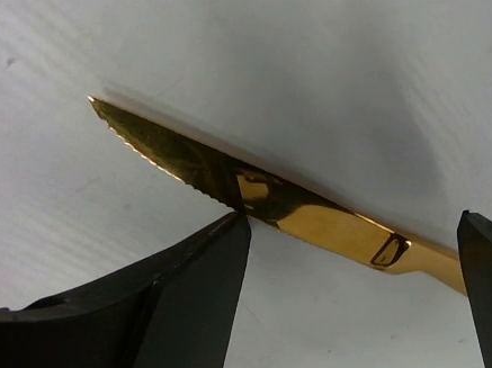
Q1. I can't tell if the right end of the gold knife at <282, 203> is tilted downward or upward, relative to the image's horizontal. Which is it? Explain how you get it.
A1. Ends: right <468, 284>; left <81, 113>
Result: Downward

